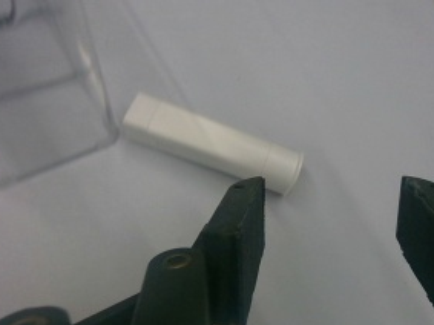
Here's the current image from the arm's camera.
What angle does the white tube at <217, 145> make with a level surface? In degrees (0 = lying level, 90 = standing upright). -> 4 deg
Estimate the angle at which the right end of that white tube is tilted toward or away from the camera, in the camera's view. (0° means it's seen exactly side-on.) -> 5 deg toward the camera
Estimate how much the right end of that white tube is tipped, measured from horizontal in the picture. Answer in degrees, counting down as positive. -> 19
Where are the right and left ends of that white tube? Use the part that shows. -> <298, 173> and <125, 114>
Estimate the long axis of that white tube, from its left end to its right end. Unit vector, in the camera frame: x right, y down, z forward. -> (0.95, 0.32, -0.08)
